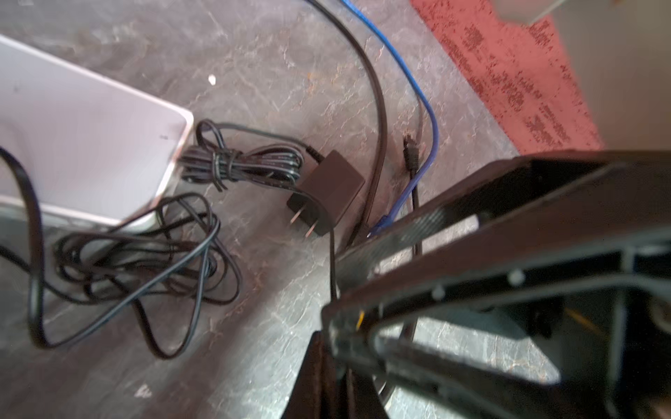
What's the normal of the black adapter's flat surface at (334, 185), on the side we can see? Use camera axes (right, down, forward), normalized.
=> x=0.40, y=-0.38, z=-0.83
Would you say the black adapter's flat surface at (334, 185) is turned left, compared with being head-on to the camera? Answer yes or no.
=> no
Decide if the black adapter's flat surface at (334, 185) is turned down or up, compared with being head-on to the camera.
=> up
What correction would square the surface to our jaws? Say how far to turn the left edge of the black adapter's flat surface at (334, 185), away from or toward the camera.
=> turn it 23 degrees away from the camera
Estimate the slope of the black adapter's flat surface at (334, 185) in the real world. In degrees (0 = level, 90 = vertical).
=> 5 degrees
